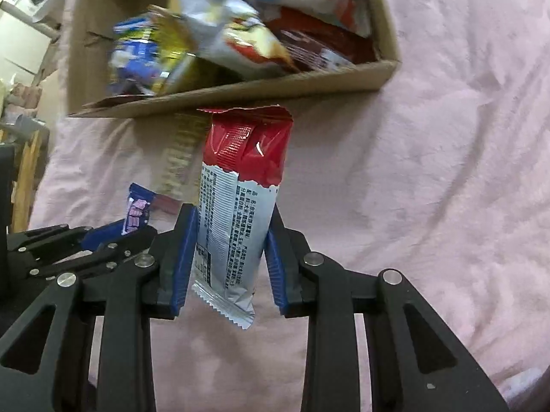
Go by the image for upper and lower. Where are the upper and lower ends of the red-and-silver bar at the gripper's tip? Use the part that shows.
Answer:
<254, 102> and <217, 324>
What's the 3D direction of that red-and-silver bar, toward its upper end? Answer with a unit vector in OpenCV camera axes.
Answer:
x=0.19, y=-0.87, z=-0.45
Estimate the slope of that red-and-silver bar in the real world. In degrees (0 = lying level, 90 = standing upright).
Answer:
29 deg.
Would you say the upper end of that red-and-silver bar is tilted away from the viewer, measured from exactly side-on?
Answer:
No.
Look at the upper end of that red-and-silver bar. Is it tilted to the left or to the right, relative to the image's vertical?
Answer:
Right.
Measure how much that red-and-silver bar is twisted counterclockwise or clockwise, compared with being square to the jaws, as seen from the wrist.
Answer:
CW by 7 deg.
